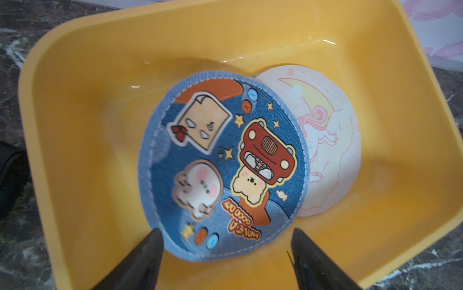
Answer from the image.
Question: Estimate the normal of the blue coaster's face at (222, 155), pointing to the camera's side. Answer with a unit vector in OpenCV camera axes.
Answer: [0.40, -0.07, -0.91]

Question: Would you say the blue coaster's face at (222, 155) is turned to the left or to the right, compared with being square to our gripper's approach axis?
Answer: right

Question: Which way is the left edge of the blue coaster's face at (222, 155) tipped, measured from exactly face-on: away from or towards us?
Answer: towards

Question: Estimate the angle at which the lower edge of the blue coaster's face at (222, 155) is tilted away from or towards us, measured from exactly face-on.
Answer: towards by 1 degree

